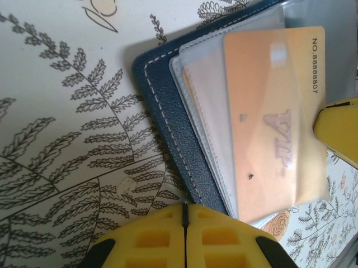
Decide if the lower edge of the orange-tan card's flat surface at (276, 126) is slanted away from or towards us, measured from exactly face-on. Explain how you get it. Normal (right, down, forward): (0.40, 0.20, -0.90)
Result: away
